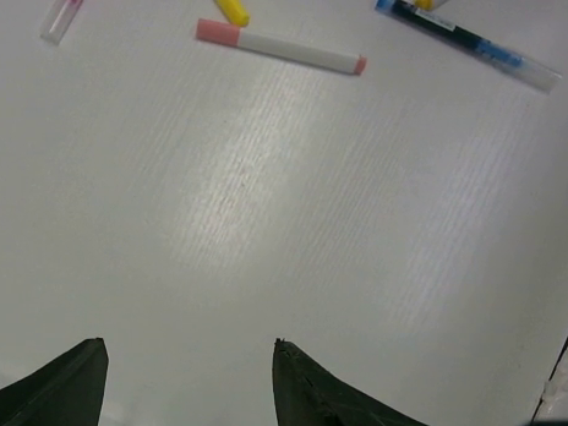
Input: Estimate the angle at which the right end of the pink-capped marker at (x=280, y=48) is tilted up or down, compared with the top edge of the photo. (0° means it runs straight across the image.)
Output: 14 deg down.
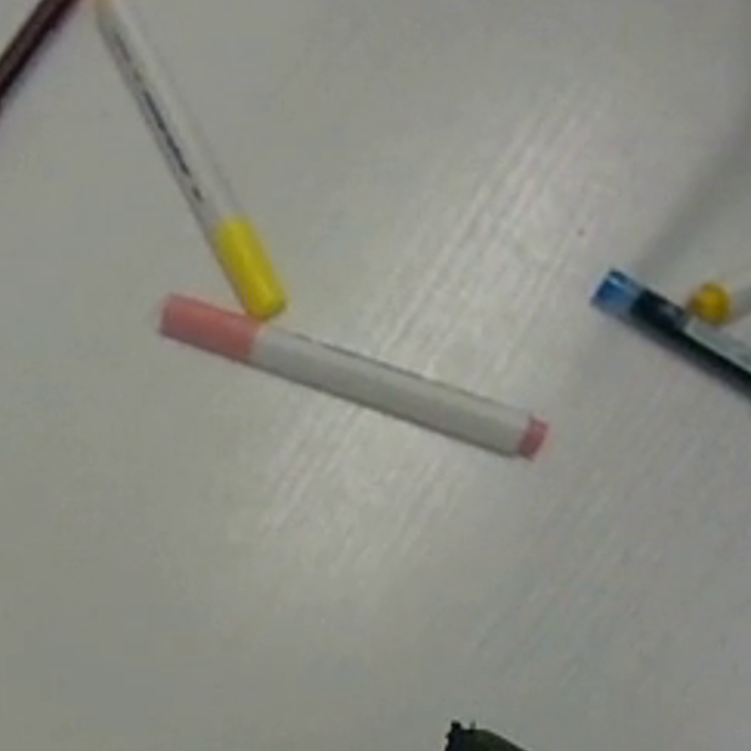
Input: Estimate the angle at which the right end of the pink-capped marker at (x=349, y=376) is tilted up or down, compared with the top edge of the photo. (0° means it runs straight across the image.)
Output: 19 deg down.
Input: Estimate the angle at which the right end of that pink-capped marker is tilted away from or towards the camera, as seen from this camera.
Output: 3 deg towards.
